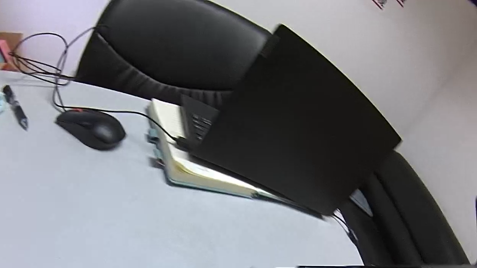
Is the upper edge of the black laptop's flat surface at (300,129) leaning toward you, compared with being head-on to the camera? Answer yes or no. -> Yes.
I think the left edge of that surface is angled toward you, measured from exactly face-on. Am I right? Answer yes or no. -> Yes.
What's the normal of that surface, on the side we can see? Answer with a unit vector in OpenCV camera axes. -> [0.24, 0.50, -0.83]
